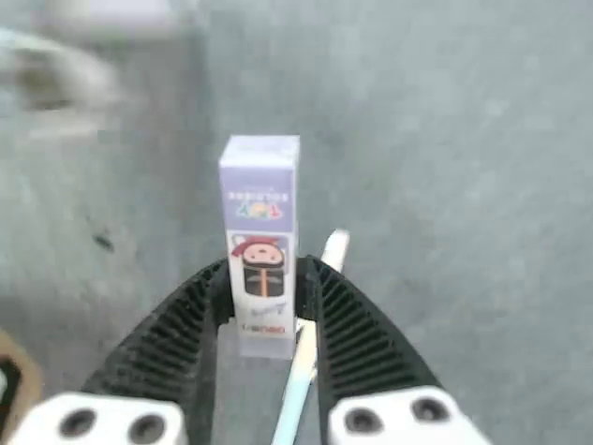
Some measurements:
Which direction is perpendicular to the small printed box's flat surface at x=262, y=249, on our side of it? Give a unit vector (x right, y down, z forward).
(-0.04, 0.48, -0.87)

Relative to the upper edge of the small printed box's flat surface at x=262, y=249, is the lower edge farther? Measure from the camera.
Yes.

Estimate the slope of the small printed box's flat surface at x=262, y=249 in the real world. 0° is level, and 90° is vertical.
33 deg.

